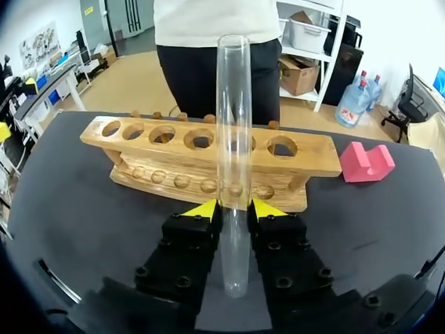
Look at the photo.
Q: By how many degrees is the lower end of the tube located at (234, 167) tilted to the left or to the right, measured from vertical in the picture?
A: right by 1 deg
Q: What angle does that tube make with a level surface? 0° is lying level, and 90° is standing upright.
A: 37 deg
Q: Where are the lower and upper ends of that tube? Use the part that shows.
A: (237, 297) and (233, 35)
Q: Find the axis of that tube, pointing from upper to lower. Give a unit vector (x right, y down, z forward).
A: (0.01, 1.00, 0.07)
